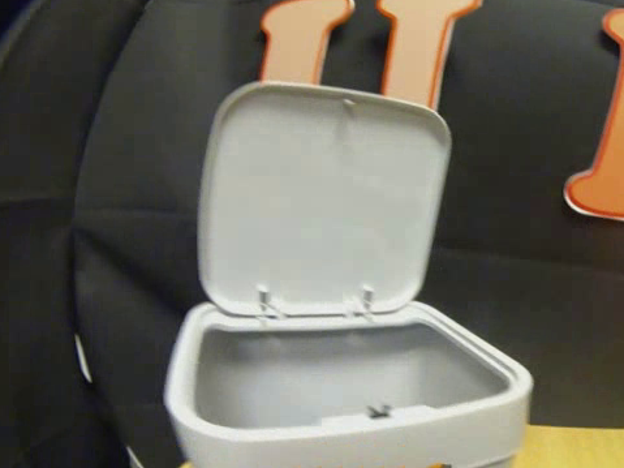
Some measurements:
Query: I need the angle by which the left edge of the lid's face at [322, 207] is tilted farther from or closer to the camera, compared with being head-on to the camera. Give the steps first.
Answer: Normal (right, down, forward): x=0.16, y=0.23, z=-0.96
Result: 10° closer
